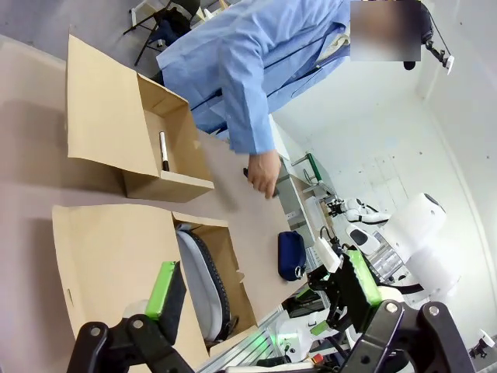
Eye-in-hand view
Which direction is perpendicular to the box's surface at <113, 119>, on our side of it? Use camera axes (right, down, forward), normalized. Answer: [0.88, -0.40, -0.25]
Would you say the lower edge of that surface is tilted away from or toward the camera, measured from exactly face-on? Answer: toward the camera
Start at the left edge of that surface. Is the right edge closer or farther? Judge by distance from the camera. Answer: farther
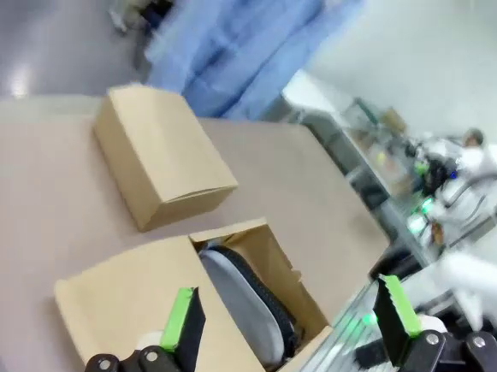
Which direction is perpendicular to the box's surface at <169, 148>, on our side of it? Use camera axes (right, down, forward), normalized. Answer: [0.60, -0.57, -0.57]
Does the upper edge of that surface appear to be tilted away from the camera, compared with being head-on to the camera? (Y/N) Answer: Y
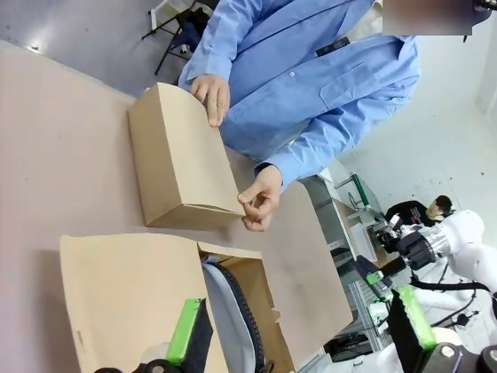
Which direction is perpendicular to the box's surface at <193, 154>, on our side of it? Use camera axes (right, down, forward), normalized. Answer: [0.80, -0.42, -0.43]
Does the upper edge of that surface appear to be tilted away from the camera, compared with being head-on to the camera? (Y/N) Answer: Y
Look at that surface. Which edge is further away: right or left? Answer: the right edge
